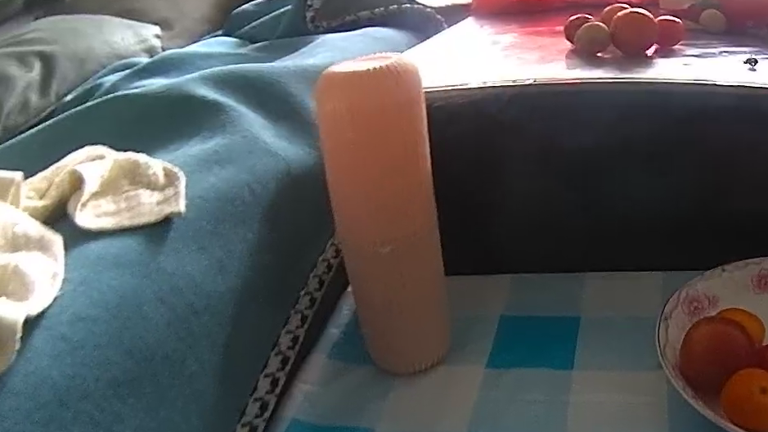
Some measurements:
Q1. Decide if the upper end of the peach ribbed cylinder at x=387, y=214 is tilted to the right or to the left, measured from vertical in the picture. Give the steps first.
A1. Ends: upper x=364, y=56; lower x=421, y=370
Result: Left.

